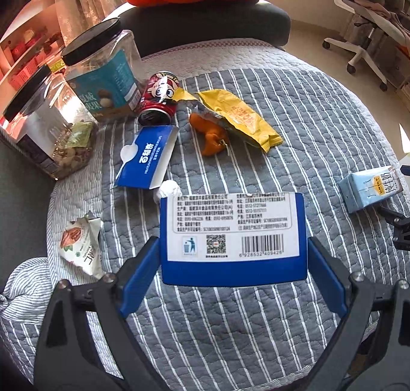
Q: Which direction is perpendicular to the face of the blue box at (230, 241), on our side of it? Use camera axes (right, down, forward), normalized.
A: (-0.15, -0.21, -0.97)
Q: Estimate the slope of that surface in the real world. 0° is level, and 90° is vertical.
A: 7 degrees
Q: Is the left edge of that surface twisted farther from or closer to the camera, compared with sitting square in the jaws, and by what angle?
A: farther from the camera by 2 degrees
